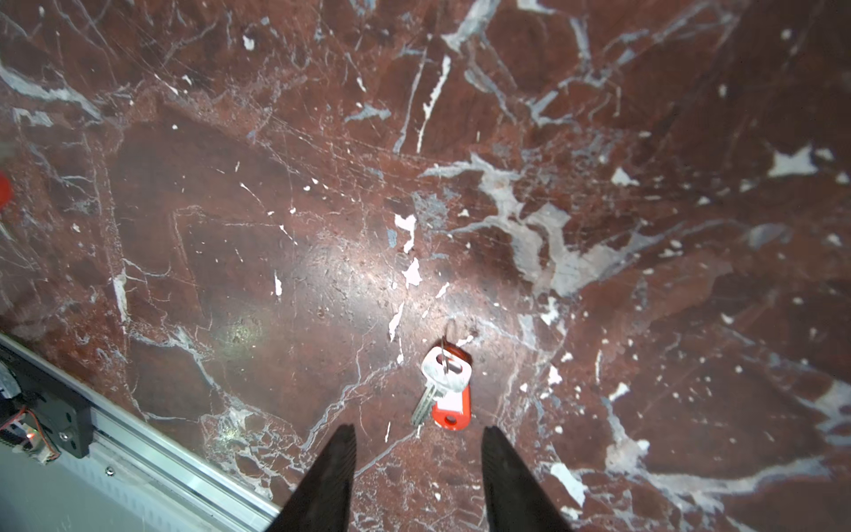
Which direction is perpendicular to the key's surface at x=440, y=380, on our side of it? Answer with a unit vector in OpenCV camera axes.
[-0.29, 0.30, -0.91]

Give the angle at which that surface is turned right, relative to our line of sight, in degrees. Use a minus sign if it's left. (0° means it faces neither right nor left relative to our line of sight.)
-18

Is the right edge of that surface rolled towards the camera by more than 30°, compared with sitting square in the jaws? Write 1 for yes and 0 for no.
0

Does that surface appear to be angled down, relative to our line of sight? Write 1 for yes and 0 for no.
1

